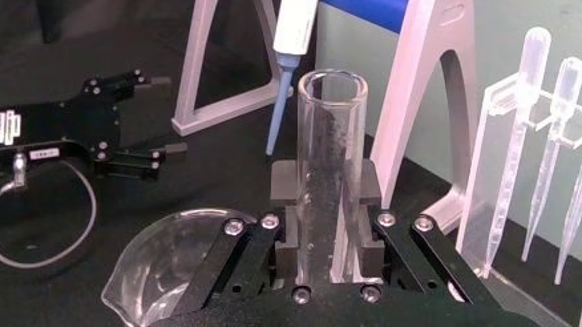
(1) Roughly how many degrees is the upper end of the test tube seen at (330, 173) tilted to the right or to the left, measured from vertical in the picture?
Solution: 1° to the right
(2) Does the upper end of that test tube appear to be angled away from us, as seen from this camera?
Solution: No
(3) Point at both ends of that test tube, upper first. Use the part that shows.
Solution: (331, 70) and (328, 286)
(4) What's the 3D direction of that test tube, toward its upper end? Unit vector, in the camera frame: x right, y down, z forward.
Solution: [-0.01, -0.86, -0.50]
